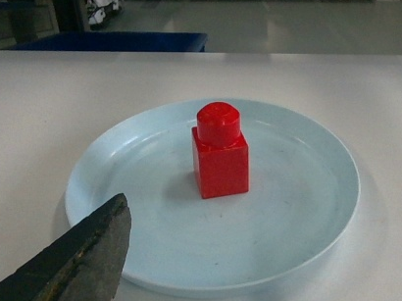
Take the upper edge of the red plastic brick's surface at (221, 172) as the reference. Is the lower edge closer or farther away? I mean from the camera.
farther away
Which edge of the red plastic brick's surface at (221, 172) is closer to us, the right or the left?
left
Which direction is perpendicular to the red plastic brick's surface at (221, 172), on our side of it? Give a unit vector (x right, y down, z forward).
x=0.14, y=0.59, z=-0.79
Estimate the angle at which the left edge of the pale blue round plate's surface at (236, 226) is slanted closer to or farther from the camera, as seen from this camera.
1° farther
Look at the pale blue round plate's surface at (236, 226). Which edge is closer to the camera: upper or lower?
lower
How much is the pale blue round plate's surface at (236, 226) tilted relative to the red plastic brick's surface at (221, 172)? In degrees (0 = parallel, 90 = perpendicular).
89°
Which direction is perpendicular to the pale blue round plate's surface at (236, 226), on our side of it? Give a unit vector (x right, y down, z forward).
x=-0.06, y=-0.78, z=-0.63
